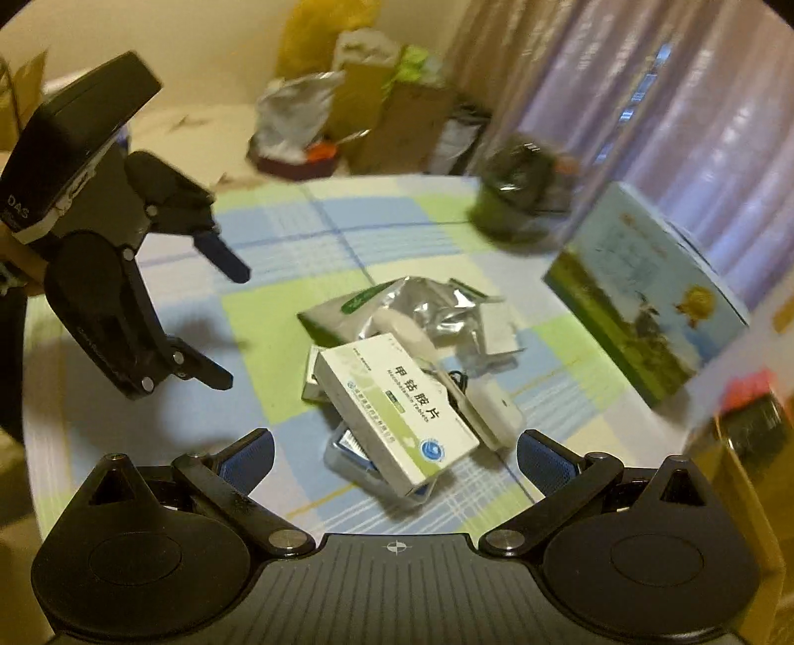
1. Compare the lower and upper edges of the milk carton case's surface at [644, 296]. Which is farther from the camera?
The lower edge.
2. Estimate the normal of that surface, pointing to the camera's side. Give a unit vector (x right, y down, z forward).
x=-0.78, y=0.23, z=-0.58
